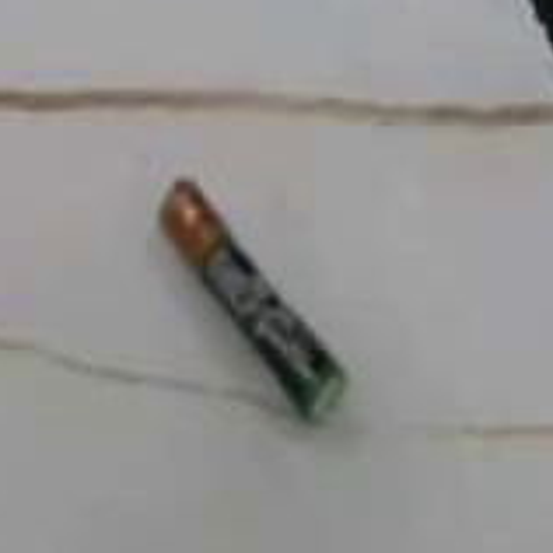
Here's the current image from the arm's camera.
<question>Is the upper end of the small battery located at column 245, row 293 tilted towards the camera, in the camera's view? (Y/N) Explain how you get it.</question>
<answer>Ends: upper column 167, row 193; lower column 329, row 400
Axis, lower to upper (right, down, forward): [-0.67, -0.62, 0.41]
Result: N</answer>
